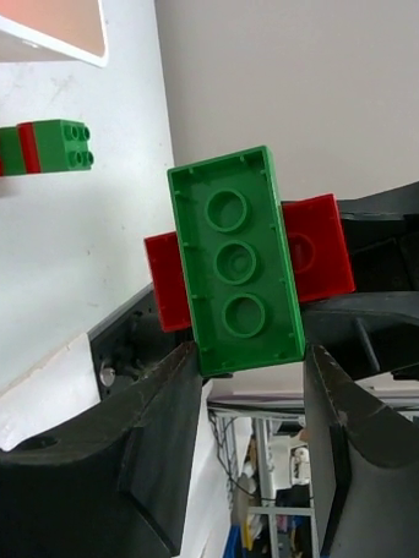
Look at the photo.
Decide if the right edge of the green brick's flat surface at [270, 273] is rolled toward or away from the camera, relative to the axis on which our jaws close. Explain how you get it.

Normal (right, down, forward): (-0.29, -0.03, -0.96)
Line between the fingertips: (0.99, -0.01, -0.14)
Result: Toward.

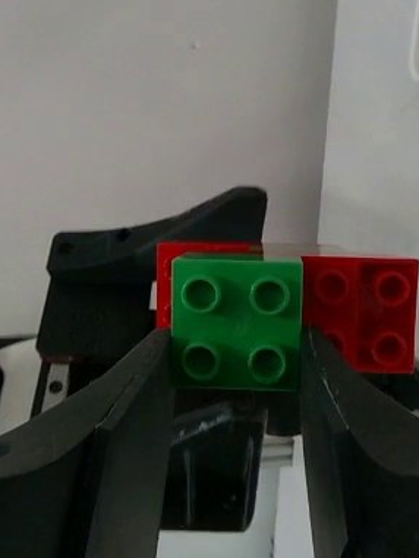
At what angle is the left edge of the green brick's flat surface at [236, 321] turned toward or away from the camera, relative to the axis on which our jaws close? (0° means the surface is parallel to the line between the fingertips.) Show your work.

Normal (right, down, forward): (-0.10, 0.05, -0.99)
Line between the fingertips: (1.00, -0.01, -0.09)
Result: 1° away.

